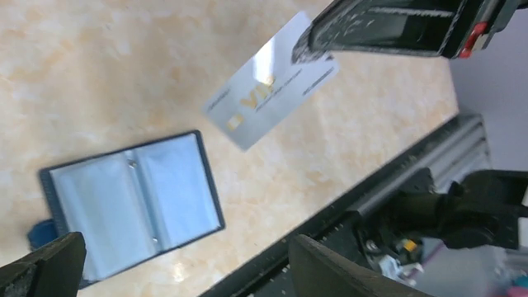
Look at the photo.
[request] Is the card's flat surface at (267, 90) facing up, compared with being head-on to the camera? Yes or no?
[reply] No
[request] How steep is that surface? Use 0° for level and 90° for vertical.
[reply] 41°
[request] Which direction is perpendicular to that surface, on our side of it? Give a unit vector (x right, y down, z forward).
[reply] [0.25, 0.45, -0.86]
